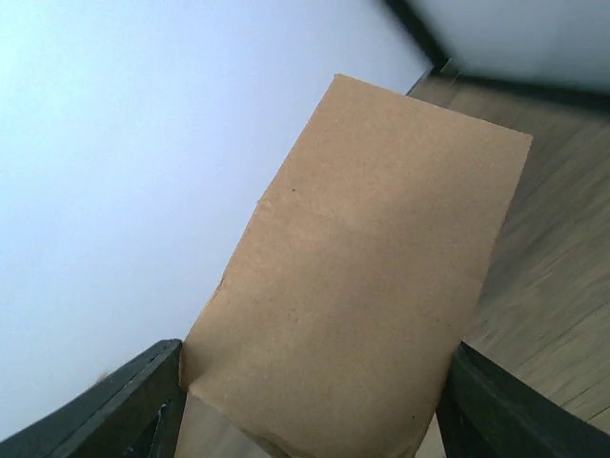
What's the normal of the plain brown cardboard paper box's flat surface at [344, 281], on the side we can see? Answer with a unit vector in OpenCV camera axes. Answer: x=-0.11, y=-0.32, z=-0.94
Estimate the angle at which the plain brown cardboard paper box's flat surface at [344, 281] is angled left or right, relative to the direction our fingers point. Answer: left by 8°
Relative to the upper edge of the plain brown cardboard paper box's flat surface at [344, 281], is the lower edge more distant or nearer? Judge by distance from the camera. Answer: nearer
